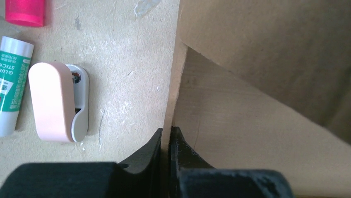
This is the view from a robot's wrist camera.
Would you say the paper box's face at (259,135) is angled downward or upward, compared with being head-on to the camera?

Down.

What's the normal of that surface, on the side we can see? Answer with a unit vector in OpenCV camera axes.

[0.04, 0.13, -0.99]

